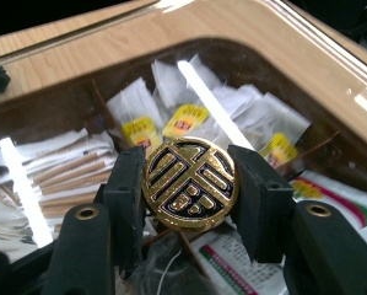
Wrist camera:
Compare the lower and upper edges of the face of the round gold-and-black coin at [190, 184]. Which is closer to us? lower
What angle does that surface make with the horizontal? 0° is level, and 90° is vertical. 7 deg
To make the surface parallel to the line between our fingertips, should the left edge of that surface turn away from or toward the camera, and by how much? turn it toward the camera by 5 deg
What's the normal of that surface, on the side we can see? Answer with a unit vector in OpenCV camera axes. x=-0.02, y=-0.51, z=-0.86
